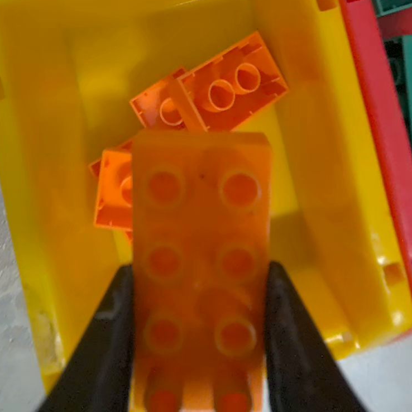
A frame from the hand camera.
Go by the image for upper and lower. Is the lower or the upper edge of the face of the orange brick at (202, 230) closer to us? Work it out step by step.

Normal (right, down, forward): [0.02, 0.37, -0.93]
Result: Upper.

